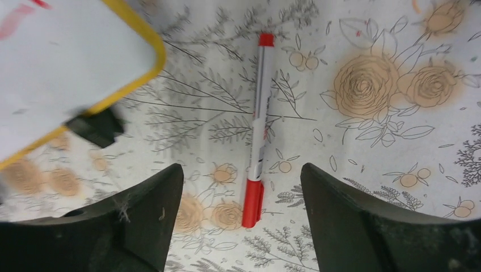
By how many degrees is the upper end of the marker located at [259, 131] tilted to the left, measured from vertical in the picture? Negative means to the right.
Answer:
-5
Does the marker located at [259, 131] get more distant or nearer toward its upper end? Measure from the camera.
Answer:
nearer
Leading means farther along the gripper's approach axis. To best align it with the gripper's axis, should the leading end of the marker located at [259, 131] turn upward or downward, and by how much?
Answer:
turn it down by 54 degrees
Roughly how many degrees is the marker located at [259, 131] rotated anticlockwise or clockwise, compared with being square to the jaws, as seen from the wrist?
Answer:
clockwise by 5 degrees
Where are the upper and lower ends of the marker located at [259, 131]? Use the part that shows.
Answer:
[267, 33] and [251, 228]
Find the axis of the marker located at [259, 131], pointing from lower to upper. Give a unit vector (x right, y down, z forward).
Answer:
(0.06, -0.97, -0.24)
